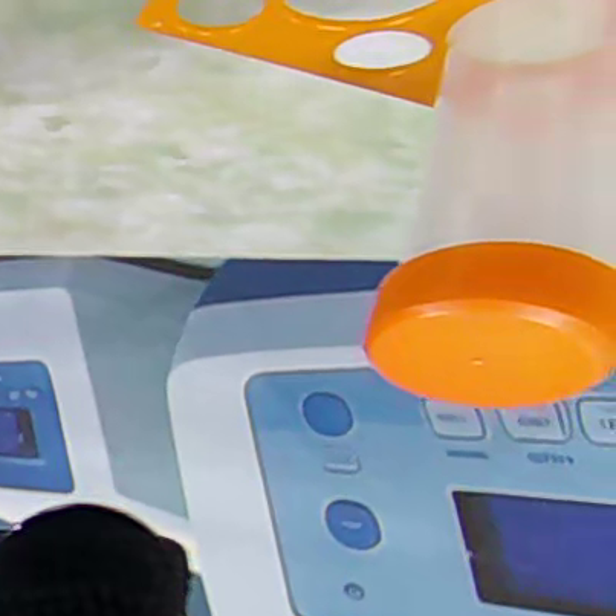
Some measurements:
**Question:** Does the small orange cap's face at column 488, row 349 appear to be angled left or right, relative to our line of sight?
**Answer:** left

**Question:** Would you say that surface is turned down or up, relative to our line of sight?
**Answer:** down

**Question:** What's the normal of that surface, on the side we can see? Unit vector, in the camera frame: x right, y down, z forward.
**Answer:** [-0.33, 0.75, -0.57]

